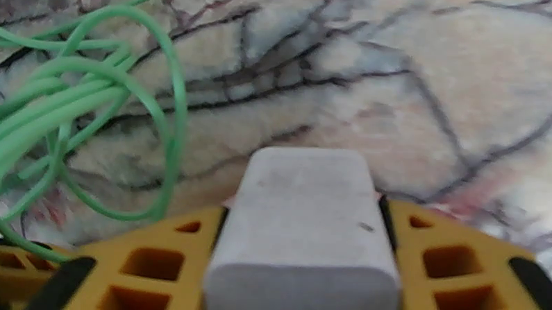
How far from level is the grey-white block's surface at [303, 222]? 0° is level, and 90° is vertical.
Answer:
77 degrees
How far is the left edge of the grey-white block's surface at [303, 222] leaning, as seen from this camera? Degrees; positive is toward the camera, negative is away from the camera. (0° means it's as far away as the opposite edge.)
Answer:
2
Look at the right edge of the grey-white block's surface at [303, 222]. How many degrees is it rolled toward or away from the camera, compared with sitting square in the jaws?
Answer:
1 degree away from the camera
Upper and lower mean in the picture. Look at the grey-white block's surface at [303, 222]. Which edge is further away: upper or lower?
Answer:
The upper edge
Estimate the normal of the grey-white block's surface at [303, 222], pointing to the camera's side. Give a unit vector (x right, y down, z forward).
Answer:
(0.01, -0.95, -0.32)
